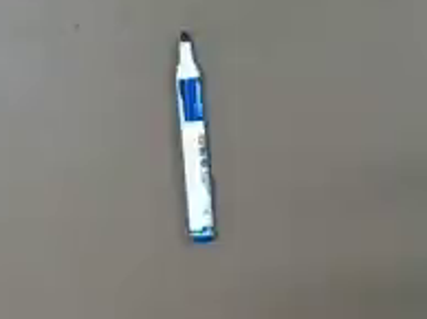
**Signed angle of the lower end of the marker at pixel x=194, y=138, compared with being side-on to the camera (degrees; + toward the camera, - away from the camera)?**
-1

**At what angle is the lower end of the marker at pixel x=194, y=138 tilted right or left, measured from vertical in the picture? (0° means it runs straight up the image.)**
5 degrees right

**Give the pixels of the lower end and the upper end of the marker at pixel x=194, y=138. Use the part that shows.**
x=203, y=241 and x=184, y=33

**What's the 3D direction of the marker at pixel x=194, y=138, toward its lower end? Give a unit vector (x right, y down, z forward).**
(0.09, 0.99, 0.04)

